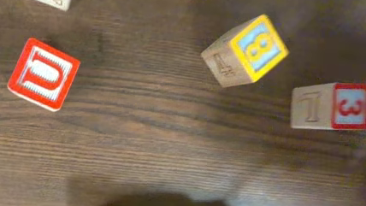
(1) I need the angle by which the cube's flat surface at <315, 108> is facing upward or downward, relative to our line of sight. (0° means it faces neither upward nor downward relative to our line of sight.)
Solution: 3° up
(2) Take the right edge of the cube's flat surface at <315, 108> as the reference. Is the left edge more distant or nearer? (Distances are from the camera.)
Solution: More distant
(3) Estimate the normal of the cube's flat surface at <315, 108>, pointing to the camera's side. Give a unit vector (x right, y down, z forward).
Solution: [-0.89, -0.03, -0.45]
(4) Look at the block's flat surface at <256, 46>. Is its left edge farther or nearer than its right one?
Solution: Nearer
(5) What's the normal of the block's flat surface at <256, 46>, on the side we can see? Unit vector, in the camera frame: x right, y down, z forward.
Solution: [0.48, -0.04, -0.88]
